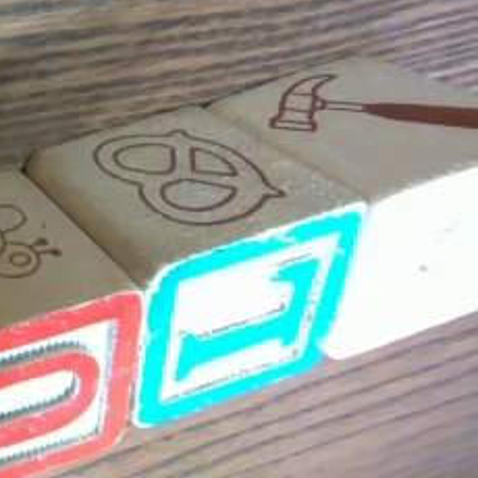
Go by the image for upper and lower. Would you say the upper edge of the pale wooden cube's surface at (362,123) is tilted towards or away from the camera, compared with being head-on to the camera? away
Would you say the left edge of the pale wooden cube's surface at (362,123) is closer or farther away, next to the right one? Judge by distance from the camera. closer
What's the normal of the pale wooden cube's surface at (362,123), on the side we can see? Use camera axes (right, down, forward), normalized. [0.15, -0.77, -0.62]
